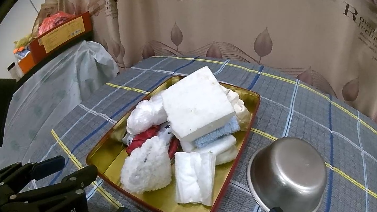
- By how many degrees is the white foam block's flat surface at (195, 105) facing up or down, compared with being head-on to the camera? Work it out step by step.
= Normal (right, down, forward): x=-0.37, y=-0.36, z=-0.86
Result: 23 deg up
